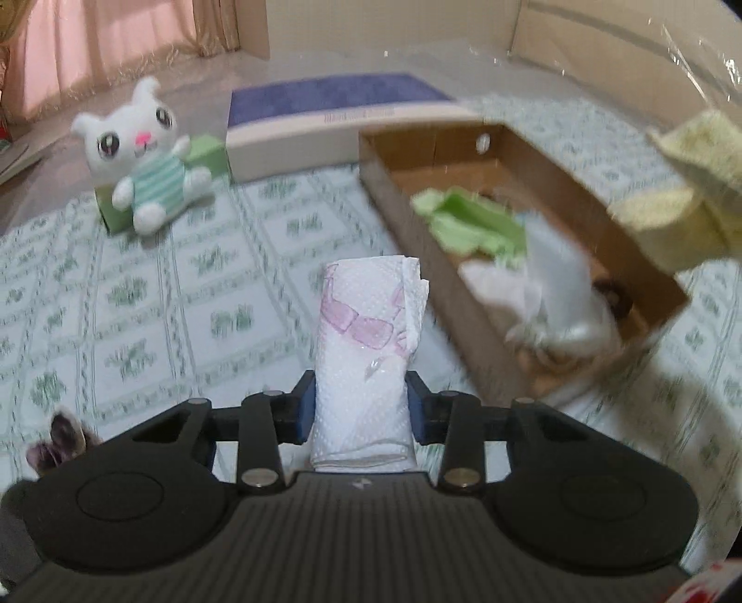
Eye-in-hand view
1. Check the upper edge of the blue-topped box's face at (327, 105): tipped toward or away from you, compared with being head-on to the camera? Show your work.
Normal (right, down, forward): (0.02, -0.62, -0.78)
Result: Away
